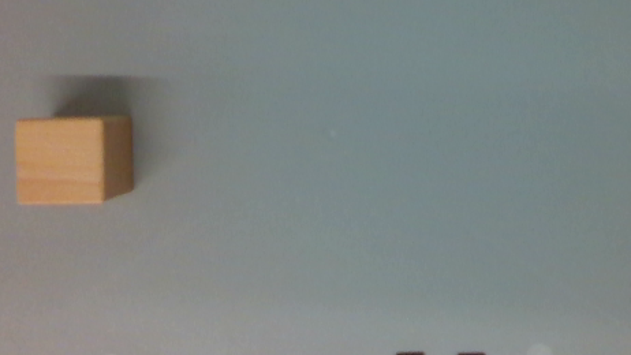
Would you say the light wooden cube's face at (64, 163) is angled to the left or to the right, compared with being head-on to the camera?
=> Left
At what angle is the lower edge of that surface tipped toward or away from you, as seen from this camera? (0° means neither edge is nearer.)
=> Away by 6 deg
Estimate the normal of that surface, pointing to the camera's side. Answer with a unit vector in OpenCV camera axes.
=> x=-0.15, y=0.12, z=-0.98
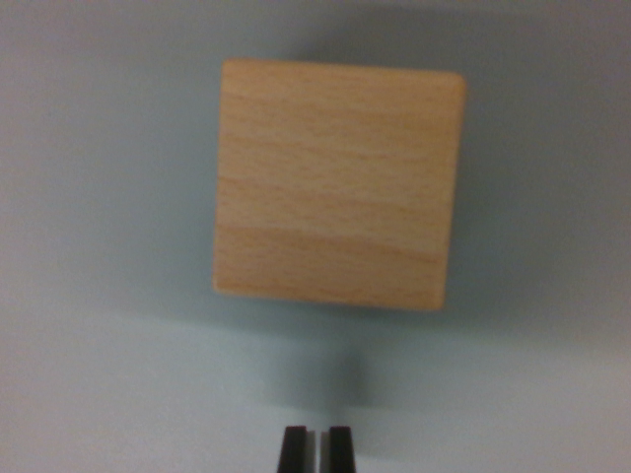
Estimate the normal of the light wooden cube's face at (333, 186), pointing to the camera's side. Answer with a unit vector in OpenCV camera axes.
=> x=-0.06, y=0.11, z=-0.99
